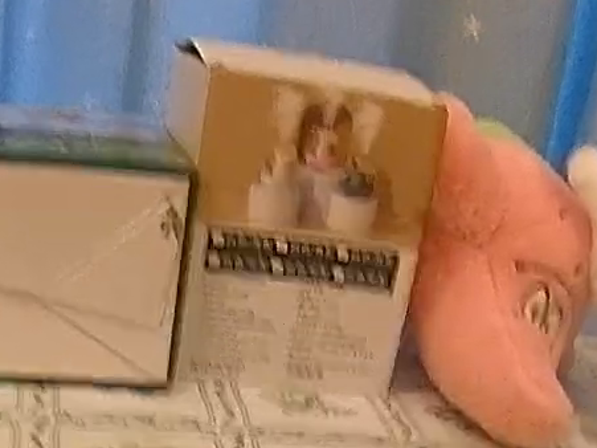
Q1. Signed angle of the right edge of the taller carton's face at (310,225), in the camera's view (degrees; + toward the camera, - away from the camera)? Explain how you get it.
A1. Normal (right, down, forward): (0.23, 0.24, -0.94)
Result: -14

